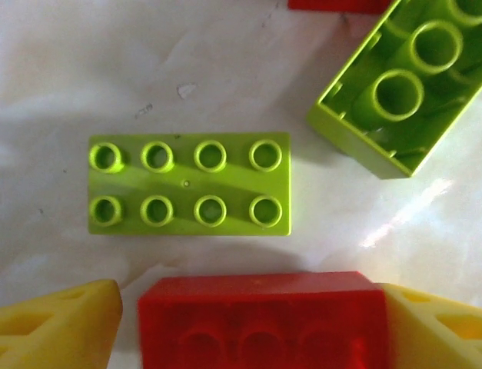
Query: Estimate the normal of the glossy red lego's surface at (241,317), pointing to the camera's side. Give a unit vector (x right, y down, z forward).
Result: (-0.06, -0.05, -1.00)
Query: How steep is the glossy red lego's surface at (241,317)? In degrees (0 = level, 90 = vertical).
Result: 2 deg
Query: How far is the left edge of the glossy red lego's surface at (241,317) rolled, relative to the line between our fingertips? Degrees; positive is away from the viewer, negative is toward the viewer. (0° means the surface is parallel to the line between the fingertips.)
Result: 3
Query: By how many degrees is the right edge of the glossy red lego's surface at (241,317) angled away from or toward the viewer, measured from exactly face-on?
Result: 3 deg toward the viewer
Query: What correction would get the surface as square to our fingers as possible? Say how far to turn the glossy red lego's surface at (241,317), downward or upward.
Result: turn it 29 deg downward
